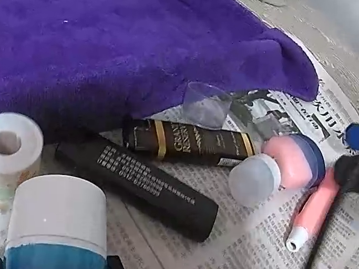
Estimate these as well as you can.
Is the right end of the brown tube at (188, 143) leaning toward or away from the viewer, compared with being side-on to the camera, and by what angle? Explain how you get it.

Ends: right (254, 155); left (122, 133)
Axis, left to right (right, down, forward): (0.91, 0.13, 0.38)
Result: Away by 26 degrees.

